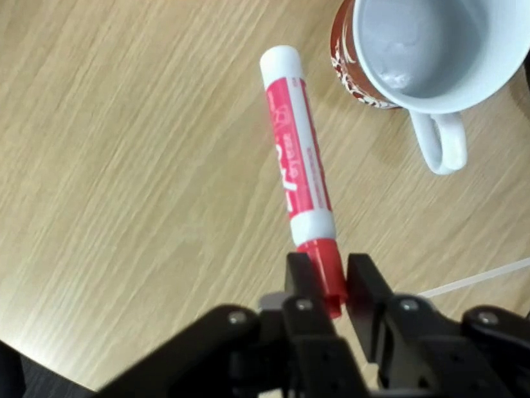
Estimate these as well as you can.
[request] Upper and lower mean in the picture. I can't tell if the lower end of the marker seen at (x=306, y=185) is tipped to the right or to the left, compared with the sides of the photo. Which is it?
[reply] right
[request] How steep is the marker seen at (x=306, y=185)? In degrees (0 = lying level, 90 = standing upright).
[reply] 35°
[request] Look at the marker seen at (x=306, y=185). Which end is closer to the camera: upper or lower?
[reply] lower
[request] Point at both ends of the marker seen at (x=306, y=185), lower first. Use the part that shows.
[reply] (x=335, y=318) and (x=277, y=46)
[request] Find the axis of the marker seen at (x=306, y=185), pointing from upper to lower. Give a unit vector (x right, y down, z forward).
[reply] x=0.16, y=0.89, z=-0.42
